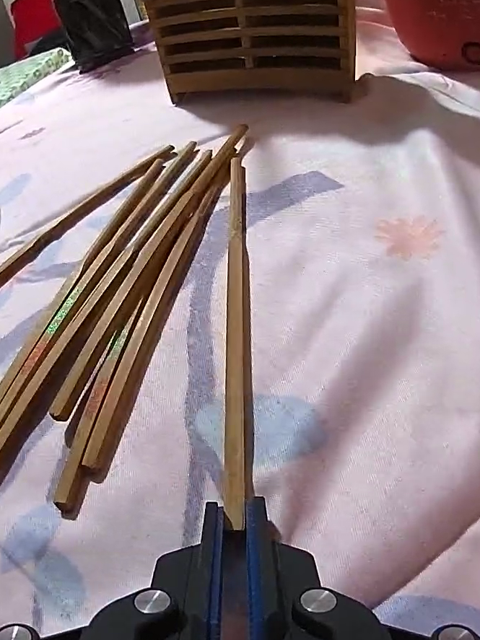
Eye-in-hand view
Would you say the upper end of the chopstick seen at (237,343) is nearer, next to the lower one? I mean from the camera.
no
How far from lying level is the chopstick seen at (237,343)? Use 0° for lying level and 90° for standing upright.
1 deg
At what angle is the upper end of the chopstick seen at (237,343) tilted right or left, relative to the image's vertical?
0 deg
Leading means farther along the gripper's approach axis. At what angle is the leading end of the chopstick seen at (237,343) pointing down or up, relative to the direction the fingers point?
up by 44 deg
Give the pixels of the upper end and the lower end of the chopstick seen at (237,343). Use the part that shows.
(237,158) and (238,529)
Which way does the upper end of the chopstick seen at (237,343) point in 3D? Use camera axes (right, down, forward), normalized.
(0.00, -0.75, 0.66)
